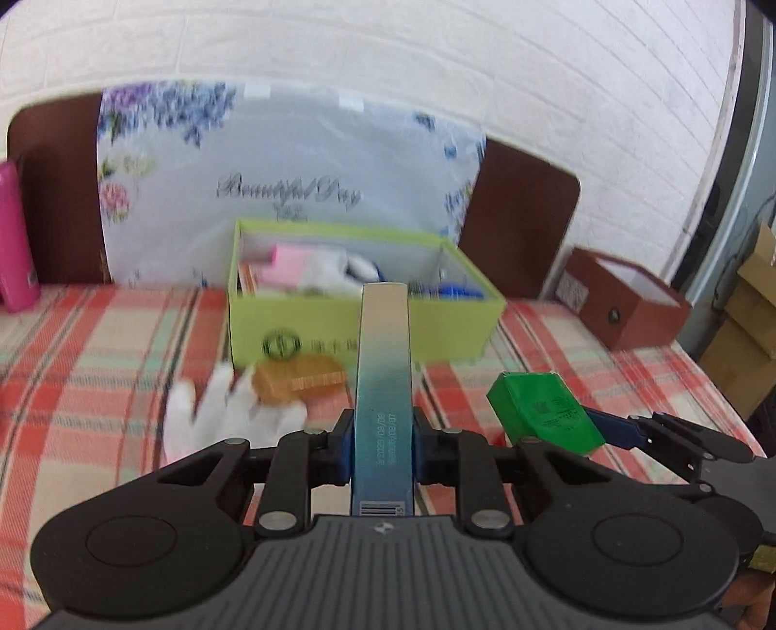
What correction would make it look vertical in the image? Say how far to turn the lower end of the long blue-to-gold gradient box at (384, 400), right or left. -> Turn it right by 1°
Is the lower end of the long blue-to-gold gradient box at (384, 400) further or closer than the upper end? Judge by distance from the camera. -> Closer
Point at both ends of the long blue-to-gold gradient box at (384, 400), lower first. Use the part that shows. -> (382, 516) and (386, 282)
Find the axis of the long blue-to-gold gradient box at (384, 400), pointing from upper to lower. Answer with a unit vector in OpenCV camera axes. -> [-0.01, 0.74, -0.67]
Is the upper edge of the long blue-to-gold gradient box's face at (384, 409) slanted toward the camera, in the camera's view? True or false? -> False
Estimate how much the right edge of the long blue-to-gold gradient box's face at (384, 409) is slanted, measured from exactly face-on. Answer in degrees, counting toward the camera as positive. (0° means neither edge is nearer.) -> 0
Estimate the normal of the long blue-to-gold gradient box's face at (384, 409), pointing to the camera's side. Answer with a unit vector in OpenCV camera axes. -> [0.01, -0.67, -0.74]
